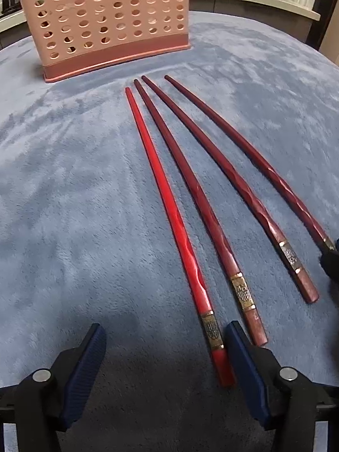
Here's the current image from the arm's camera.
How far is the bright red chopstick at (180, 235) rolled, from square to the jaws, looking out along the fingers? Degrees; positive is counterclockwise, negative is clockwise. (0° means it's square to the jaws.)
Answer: 19
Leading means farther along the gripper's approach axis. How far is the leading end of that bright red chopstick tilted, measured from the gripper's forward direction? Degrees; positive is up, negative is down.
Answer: 56
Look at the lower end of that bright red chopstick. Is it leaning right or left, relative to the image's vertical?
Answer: right
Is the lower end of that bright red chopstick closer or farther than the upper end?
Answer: closer
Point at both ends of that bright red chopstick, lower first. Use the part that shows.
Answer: (228, 385) and (126, 87)
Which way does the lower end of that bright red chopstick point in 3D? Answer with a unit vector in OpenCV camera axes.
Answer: (0.28, 0.86, -0.43)
